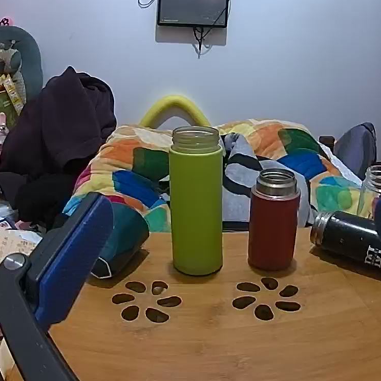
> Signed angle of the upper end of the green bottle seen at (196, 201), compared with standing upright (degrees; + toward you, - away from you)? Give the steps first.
Ends: upper (193, 126); lower (201, 275)
Axis, lower to upper (right, down, forward): x=-0.04, y=-0.93, z=-0.37
Up: x=-0.01, y=-0.92, z=-0.40
Result: -1
